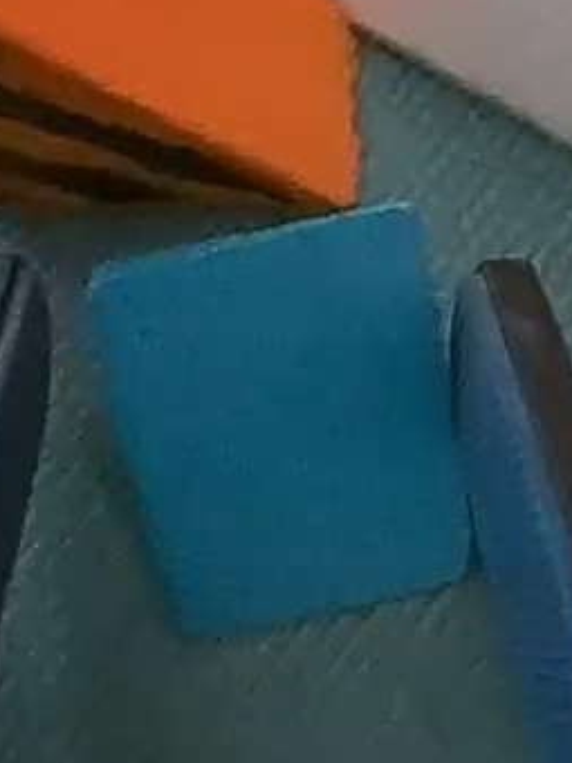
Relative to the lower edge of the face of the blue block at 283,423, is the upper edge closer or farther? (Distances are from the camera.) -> Closer
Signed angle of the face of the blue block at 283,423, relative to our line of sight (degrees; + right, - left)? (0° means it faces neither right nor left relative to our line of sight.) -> 8
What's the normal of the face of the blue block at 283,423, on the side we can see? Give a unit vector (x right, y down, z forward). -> (0.13, 0.32, -0.94)
